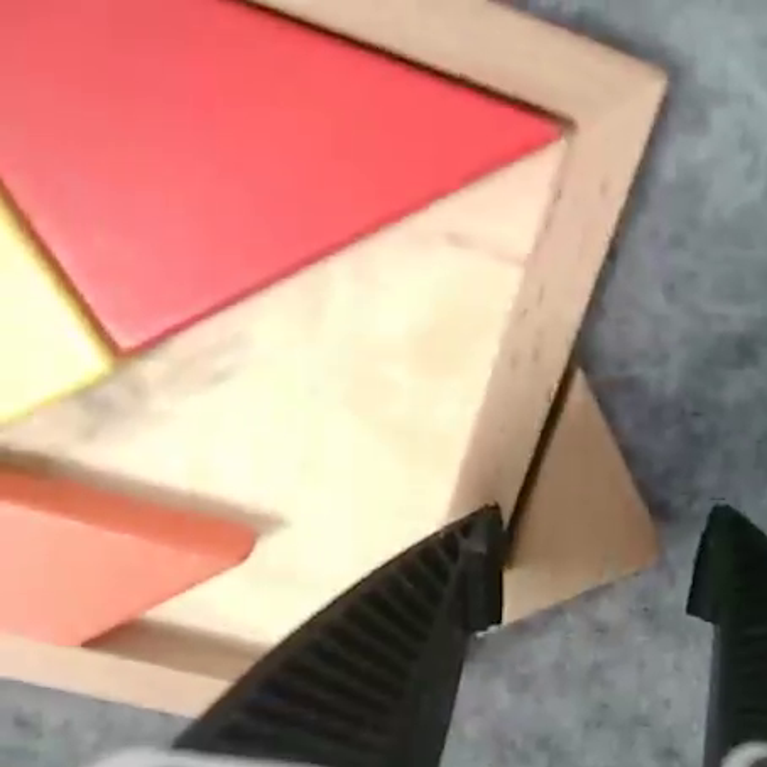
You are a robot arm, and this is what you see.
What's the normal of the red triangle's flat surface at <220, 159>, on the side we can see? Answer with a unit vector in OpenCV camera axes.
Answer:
[-0.19, 0.28, -0.94]
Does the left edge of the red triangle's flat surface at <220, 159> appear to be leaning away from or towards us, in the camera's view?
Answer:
away
